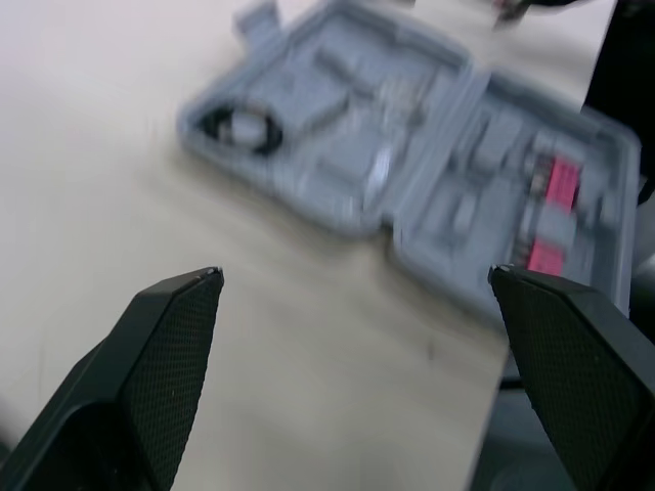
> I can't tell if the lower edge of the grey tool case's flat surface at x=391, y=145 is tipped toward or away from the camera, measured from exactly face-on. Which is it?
toward the camera
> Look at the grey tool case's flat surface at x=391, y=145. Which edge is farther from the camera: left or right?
the right edge
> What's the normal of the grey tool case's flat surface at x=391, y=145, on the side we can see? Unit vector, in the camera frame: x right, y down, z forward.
[0.17, -0.54, -0.83]
